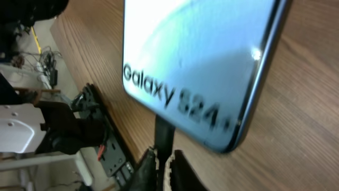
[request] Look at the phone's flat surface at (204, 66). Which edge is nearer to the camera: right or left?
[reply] Right
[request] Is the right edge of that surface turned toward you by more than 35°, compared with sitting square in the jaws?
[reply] Yes
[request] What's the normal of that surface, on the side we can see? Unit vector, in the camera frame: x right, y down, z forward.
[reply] x=-0.70, y=0.13, z=-0.71
